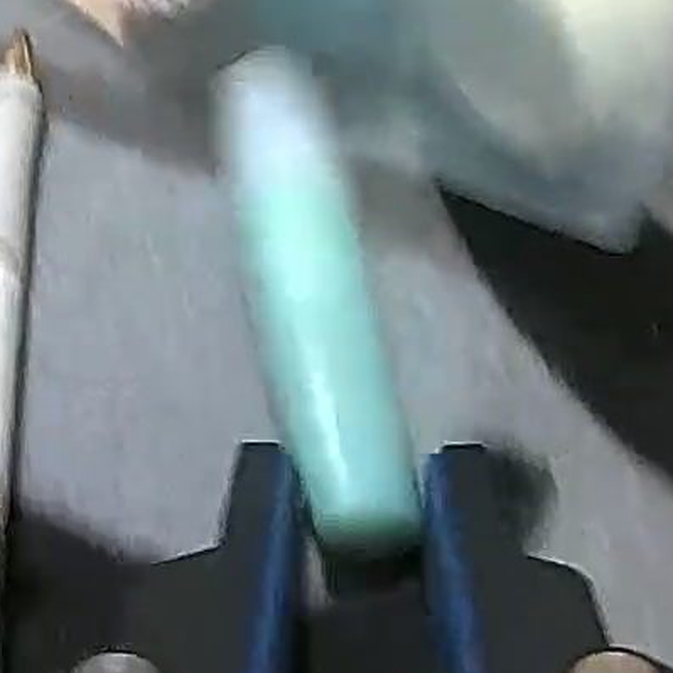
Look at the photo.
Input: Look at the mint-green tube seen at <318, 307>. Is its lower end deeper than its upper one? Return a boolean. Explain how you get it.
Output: Ends: lower <374, 560>; upper <263, 53>
Axis, upper to lower (right, down, forward): [0.20, 0.88, -0.43]
Result: false
